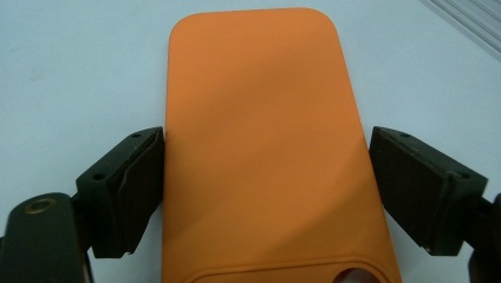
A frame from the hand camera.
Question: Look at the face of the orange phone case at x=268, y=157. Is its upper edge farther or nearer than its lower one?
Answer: farther

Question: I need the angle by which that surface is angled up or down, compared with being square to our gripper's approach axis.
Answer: up by 38°

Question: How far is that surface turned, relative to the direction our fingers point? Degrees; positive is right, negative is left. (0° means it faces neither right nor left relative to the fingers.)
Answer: 1

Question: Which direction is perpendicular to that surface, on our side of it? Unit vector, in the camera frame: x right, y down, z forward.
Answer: [0.01, -0.35, -0.94]

